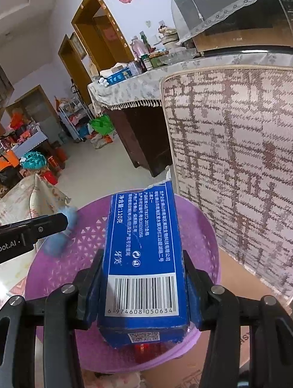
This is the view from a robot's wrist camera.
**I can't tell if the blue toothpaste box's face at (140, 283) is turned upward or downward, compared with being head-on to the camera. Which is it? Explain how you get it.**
Normal (right, down, forward): x=-0.10, y=-0.72, z=-0.69
Result: up

